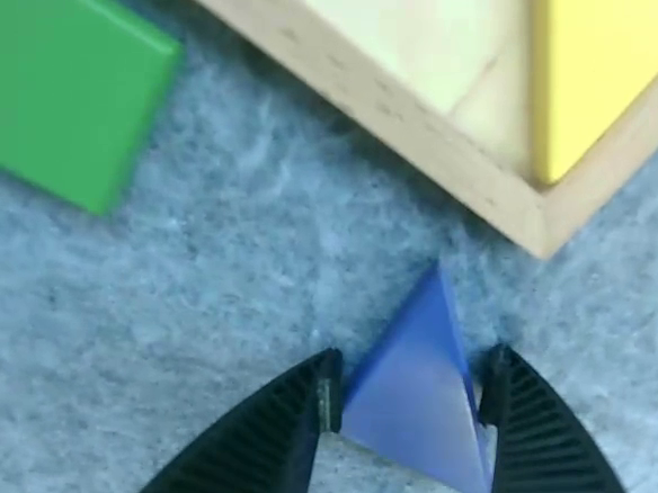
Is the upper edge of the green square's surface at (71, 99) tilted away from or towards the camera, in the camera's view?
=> Towards.
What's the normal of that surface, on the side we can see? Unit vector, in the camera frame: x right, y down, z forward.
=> [-0.05, 0.44, -0.90]
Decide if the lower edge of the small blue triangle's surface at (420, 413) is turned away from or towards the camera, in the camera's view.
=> Away.
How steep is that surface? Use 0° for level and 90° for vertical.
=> 8°.
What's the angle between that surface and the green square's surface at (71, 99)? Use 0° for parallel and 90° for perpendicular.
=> 10°.
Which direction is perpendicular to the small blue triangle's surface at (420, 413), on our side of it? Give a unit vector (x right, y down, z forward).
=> [-0.16, 0.31, -0.94]
